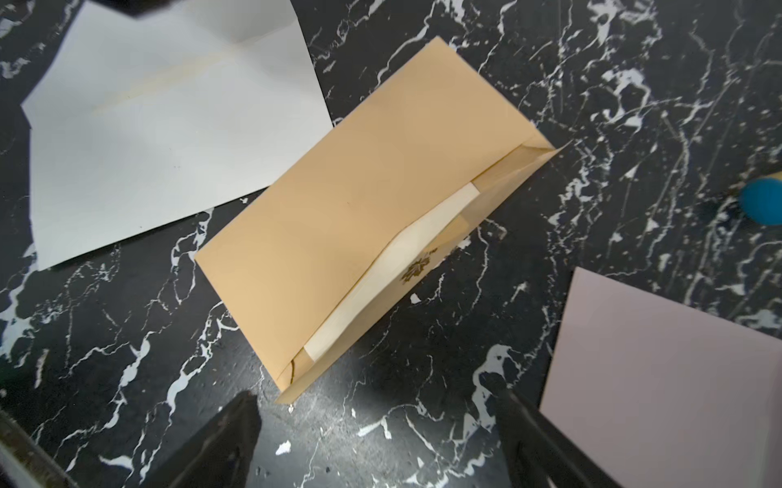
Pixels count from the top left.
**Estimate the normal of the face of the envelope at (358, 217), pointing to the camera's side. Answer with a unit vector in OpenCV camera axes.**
[-0.03, -0.19, -0.98]

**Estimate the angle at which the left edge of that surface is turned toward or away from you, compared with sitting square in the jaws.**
4° away

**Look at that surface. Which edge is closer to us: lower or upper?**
Lower

